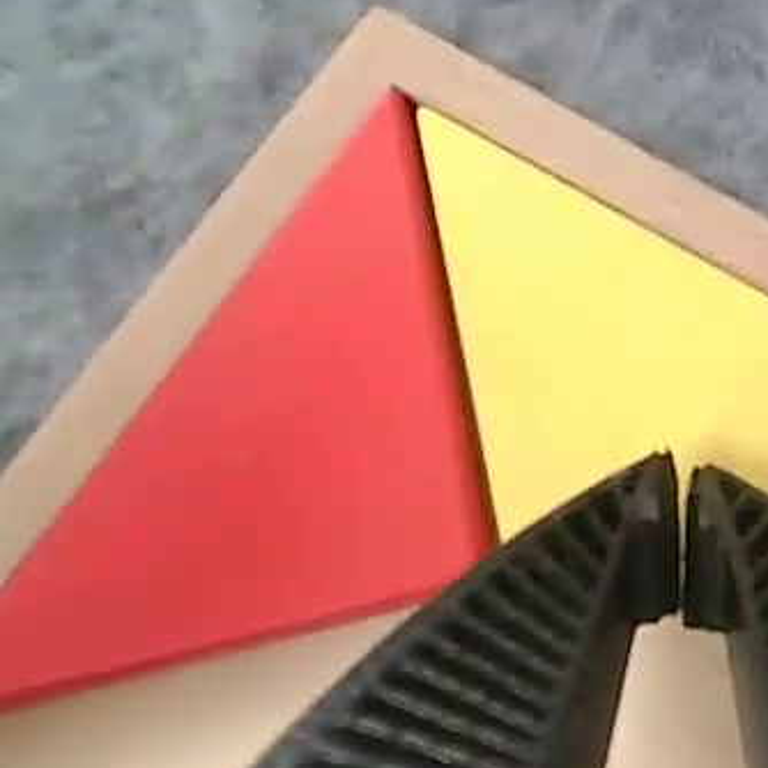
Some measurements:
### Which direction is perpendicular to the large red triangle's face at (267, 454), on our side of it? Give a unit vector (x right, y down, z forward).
(-0.31, -0.23, -0.92)

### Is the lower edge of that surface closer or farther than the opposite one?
closer

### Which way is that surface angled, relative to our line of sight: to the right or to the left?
left

